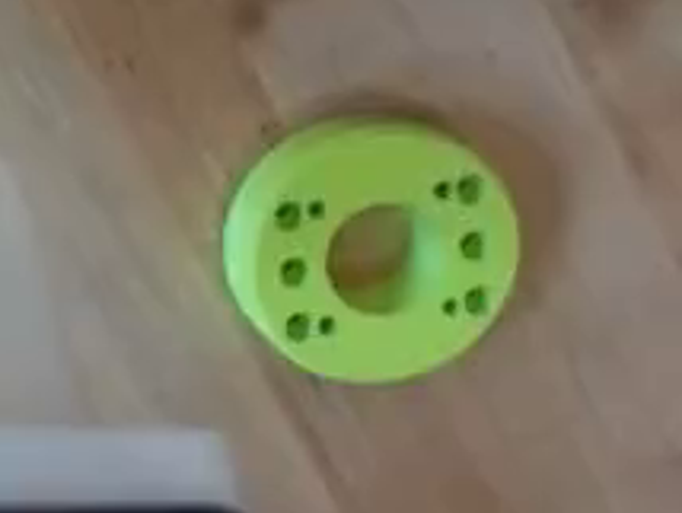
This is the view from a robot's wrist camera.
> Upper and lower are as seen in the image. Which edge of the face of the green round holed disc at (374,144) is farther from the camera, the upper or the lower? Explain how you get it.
Normal (right, down, forward): [0.47, 0.31, -0.83]
Result: The lower edge.
